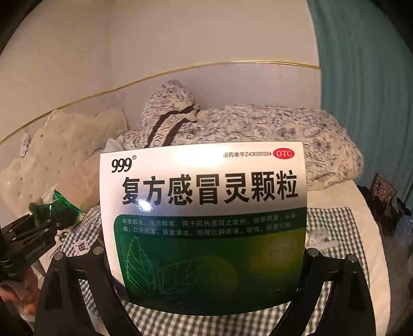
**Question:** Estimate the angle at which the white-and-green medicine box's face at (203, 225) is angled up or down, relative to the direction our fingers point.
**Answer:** up by 23°

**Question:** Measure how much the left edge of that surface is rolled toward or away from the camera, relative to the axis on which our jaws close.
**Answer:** away from the camera by 3°

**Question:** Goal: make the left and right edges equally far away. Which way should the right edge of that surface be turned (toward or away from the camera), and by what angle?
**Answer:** turn it away from the camera by 4°

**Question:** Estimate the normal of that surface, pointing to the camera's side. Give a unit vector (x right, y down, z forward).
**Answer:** [-0.05, -0.18, -0.98]

